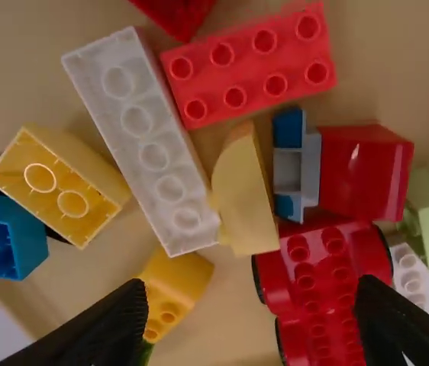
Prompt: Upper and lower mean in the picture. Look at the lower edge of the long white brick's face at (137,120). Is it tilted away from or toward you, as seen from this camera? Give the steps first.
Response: Normal (right, down, forward): (-0.16, 0.39, -0.91)
Result: Away from me.

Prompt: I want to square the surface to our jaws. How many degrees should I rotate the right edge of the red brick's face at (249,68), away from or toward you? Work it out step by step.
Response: Normal (right, down, forward): (-0.15, 0.34, -0.93)
Line between the fingertips: (0.99, -0.01, -0.12)
Result: Turn it away from me by 2 degrees.

